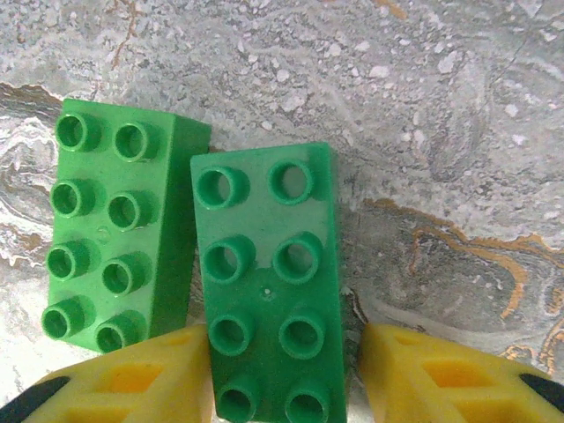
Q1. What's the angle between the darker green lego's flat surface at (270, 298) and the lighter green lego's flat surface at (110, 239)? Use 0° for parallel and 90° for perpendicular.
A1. 2 deg

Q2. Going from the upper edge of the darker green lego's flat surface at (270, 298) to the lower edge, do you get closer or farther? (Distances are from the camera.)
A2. farther

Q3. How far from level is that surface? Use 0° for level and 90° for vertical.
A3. 3 deg

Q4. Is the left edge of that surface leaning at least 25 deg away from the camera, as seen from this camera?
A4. no

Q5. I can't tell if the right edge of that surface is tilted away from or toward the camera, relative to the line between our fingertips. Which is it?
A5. toward

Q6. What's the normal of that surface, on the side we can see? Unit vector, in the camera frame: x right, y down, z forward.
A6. [-0.19, 0.12, -0.97]

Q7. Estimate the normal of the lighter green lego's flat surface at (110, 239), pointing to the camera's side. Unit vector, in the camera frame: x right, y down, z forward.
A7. [-0.23, 0.11, -0.97]

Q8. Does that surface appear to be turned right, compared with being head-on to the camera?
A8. no

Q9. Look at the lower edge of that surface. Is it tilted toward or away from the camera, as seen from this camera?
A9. away

